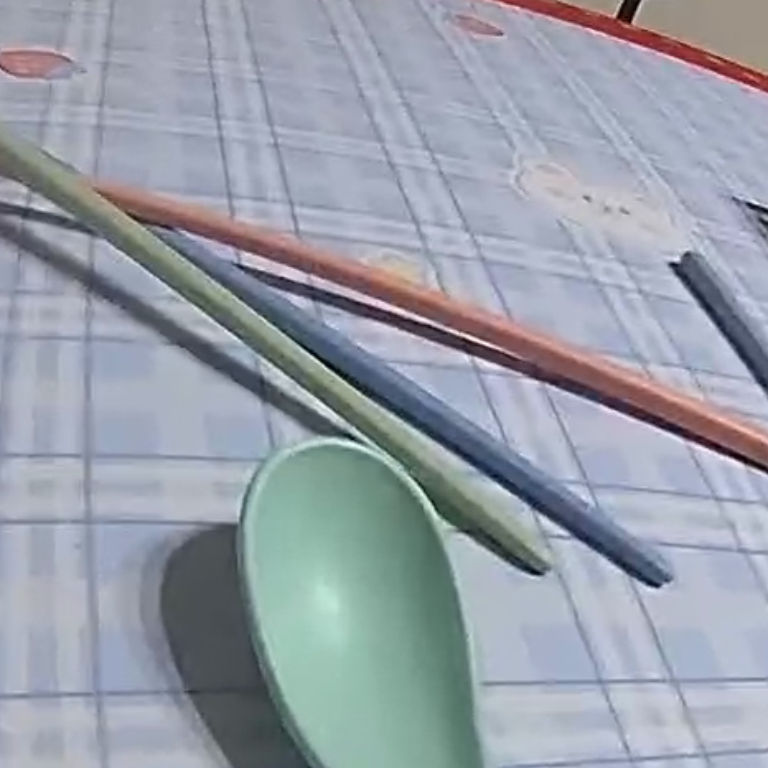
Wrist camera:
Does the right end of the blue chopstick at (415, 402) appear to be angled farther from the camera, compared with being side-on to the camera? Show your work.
Ends: right (666, 585); left (158, 232)
Axis, left to right (right, down, forward): x=0.78, y=0.55, z=-0.29
Result: no

